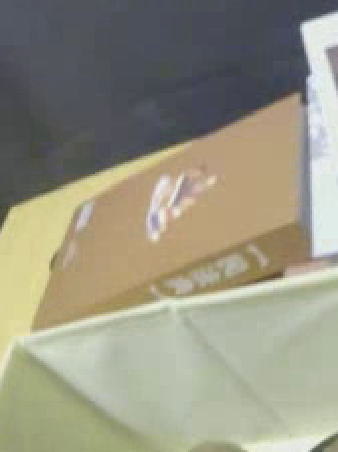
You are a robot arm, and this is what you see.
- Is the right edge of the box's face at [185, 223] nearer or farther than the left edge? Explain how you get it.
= Normal (right, down, forward): x=-0.64, y=-0.62, z=-0.45
Result: nearer
